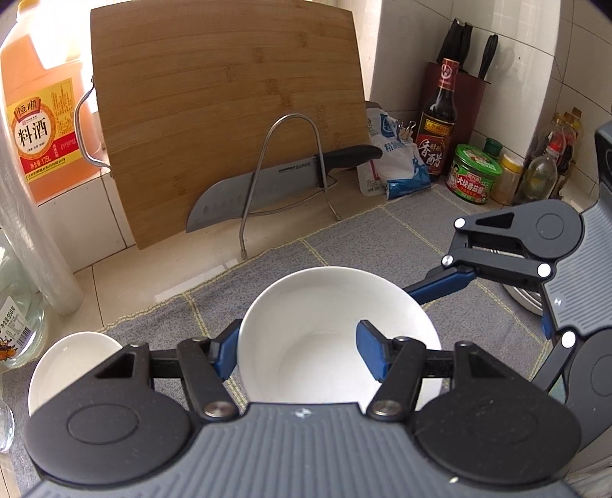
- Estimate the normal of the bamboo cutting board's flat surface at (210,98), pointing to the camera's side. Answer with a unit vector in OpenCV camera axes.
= [0.65, 0.28, -0.70]
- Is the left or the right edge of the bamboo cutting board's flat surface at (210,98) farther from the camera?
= The right edge.
